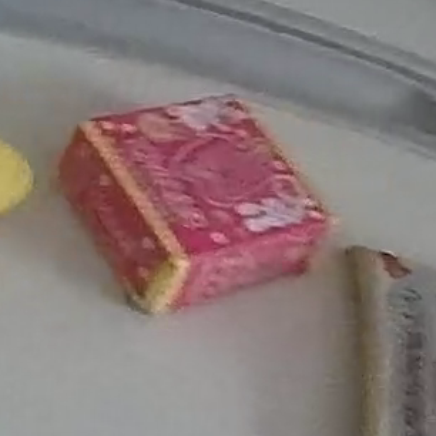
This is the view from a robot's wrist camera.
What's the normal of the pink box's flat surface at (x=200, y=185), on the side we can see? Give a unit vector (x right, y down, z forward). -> [0.35, -0.64, -0.68]
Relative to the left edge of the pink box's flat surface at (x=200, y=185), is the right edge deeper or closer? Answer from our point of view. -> deeper
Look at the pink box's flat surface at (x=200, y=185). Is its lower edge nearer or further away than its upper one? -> nearer
